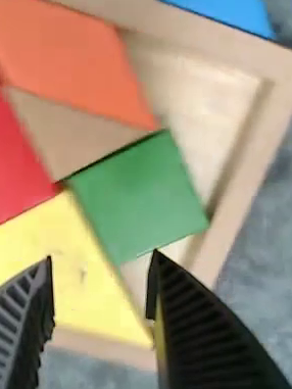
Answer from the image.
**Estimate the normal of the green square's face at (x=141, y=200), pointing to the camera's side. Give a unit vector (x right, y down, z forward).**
x=0.09, y=0.40, z=-0.91

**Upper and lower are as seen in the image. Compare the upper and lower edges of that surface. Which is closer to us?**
Upper.

